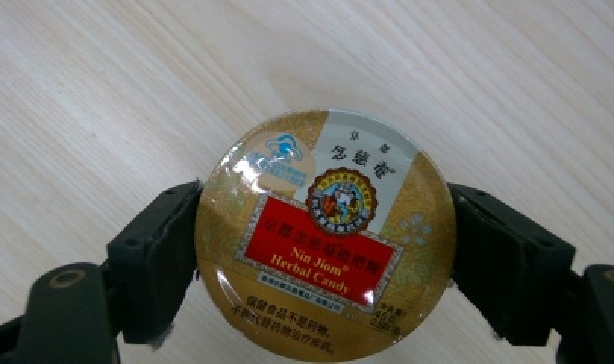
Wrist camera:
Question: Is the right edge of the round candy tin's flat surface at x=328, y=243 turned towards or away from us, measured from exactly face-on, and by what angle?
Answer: 6 degrees away

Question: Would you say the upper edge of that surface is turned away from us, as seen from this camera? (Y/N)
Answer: N

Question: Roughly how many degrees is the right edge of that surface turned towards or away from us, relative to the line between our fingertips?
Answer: 1 degree towards

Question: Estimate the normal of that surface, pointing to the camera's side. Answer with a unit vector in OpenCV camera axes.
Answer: (0.03, 0.13, -0.99)

